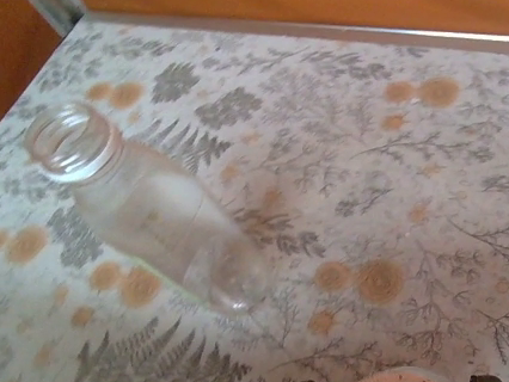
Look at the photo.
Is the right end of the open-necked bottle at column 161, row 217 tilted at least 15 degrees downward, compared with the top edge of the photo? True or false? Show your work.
Ends: right column 261, row 301; left column 38, row 116
Result: true
